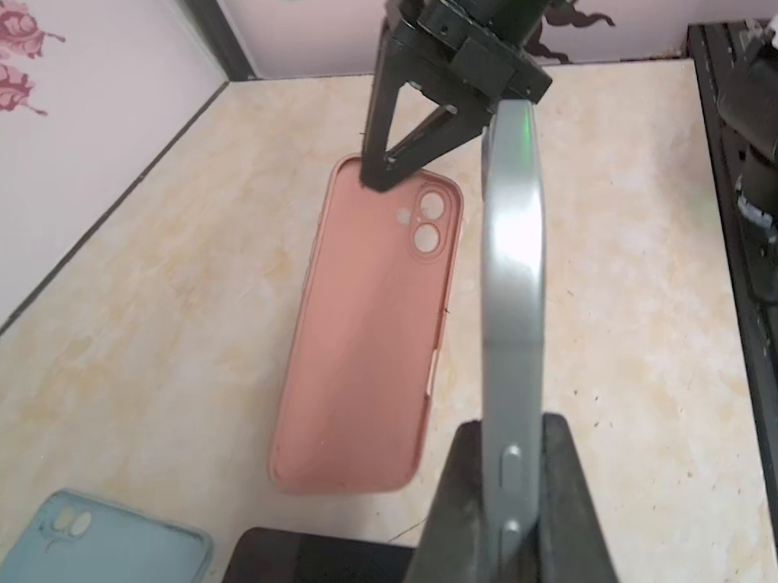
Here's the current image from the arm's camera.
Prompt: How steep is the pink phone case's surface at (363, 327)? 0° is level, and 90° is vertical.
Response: 53°

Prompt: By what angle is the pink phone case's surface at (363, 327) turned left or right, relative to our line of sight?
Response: 19° right

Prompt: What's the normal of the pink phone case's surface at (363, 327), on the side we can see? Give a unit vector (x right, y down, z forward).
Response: (0.36, -0.04, -0.93)

